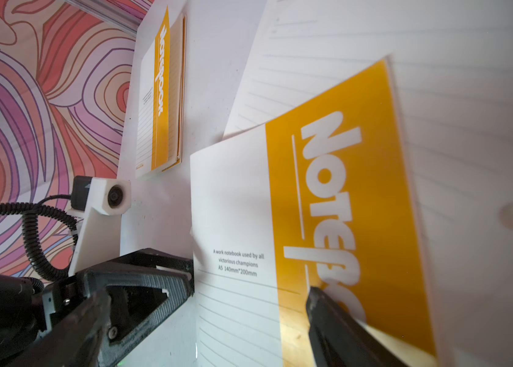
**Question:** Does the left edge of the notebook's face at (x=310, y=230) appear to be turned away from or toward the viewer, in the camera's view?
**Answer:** away

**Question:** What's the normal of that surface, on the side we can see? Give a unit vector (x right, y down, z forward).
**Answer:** (-0.66, -0.11, -0.75)

